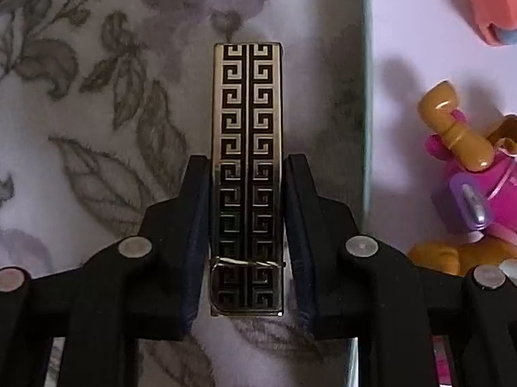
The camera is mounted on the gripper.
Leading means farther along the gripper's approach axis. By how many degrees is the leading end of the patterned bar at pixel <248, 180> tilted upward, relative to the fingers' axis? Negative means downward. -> 54
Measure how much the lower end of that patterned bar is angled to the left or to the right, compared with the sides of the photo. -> 2° left
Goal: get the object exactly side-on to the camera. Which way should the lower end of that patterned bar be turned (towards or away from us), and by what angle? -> turn it 5° away from us
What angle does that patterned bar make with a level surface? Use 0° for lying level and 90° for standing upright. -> 5°
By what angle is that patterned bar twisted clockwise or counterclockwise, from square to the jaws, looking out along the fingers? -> 3° CW
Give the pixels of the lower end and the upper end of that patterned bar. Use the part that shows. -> <242, 315> and <253, 43>
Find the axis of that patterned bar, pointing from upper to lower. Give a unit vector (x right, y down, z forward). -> [-0.04, 1.00, -0.04]
